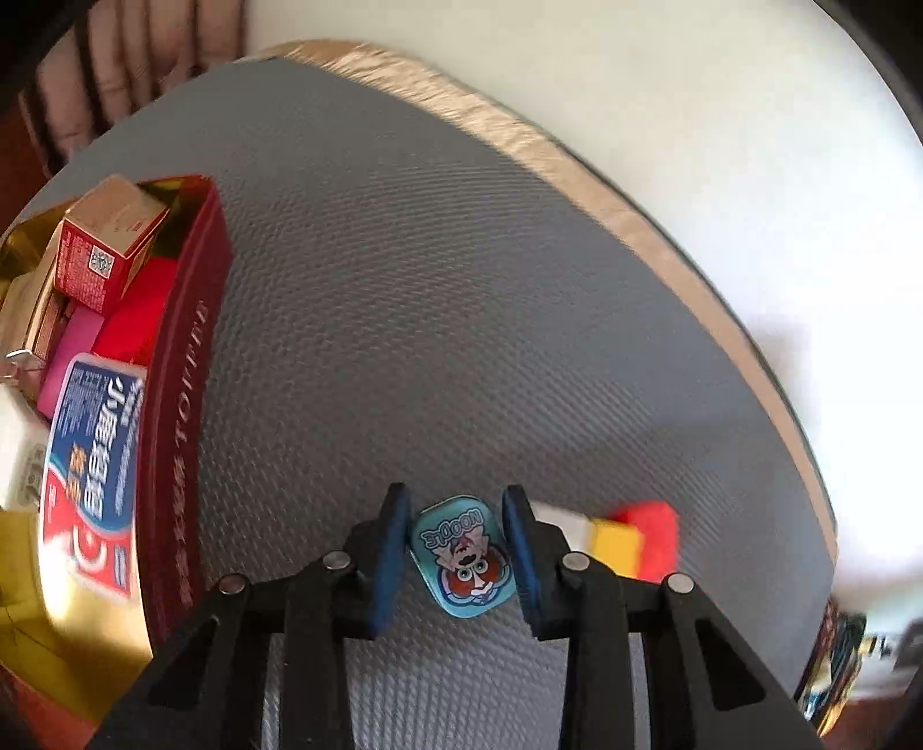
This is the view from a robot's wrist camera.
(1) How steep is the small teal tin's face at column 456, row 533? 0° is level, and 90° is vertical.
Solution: 13 degrees
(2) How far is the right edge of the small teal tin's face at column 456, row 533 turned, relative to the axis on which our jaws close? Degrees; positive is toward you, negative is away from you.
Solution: -7
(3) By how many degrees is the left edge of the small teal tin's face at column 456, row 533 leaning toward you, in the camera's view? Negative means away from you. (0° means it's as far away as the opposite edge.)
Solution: 8
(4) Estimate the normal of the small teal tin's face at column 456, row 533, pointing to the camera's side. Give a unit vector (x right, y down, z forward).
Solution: [0.15, -0.51, -0.85]
